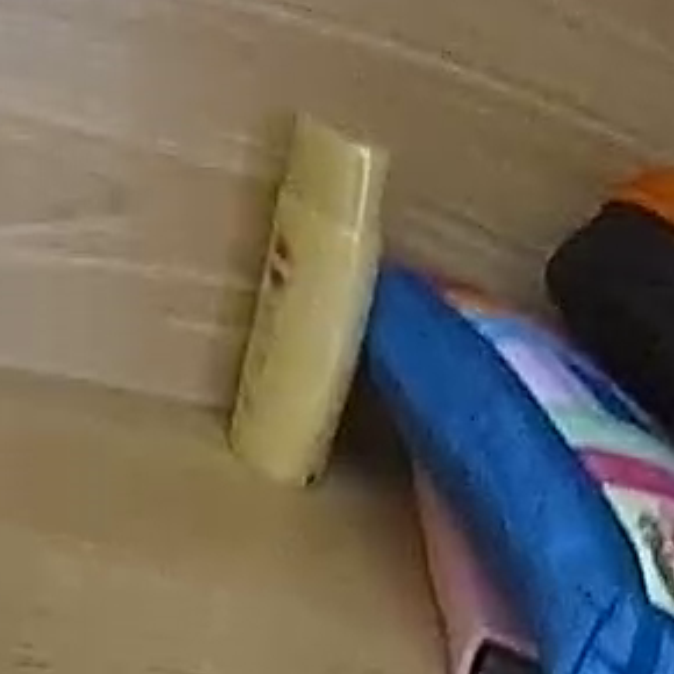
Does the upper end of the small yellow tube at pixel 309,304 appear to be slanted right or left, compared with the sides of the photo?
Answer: Right
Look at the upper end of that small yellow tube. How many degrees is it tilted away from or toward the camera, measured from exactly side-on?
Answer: 15 deg toward
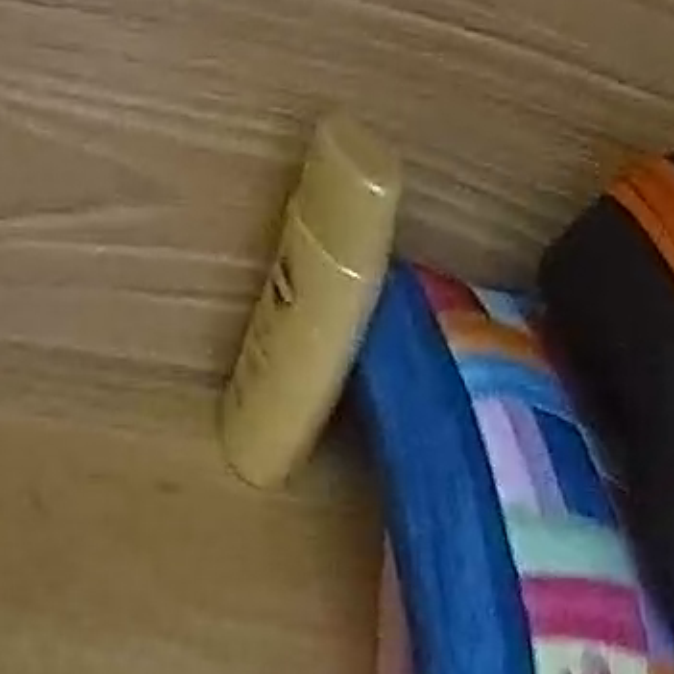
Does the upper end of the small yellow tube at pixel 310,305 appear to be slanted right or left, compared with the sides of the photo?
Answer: Right
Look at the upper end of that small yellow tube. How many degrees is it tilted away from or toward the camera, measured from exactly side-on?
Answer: 29 deg toward
